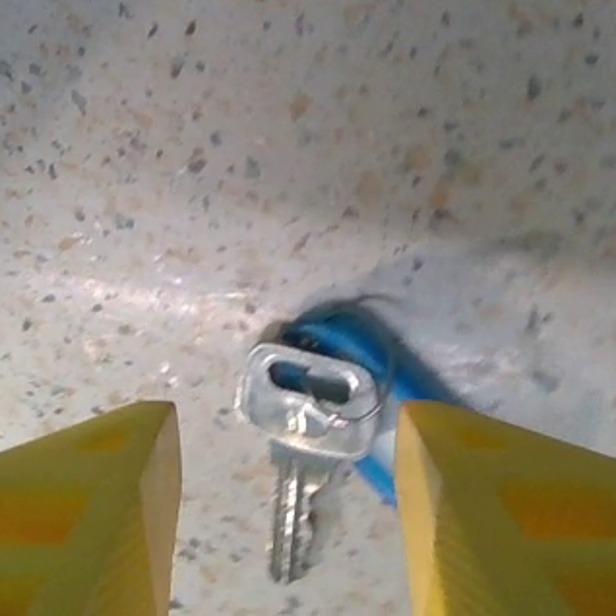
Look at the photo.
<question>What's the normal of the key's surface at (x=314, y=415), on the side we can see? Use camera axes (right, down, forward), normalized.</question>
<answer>x=-0.27, y=0.48, z=-0.83</answer>
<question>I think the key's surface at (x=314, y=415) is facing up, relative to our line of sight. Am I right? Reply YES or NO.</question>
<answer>NO</answer>
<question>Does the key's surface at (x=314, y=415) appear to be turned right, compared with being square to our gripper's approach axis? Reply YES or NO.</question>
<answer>NO</answer>
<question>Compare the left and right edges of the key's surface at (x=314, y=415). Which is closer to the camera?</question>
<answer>Right.</answer>
